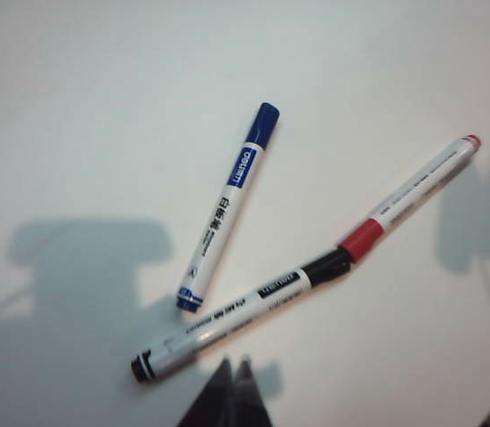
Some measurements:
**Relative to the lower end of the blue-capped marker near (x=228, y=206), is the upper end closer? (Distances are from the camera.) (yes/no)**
No

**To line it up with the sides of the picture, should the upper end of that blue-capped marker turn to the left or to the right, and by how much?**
Turn it 24° left

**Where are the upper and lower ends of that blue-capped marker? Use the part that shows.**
(x=272, y=105) and (x=183, y=309)

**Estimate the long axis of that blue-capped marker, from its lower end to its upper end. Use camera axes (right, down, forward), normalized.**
x=0.38, y=-0.90, z=0.22

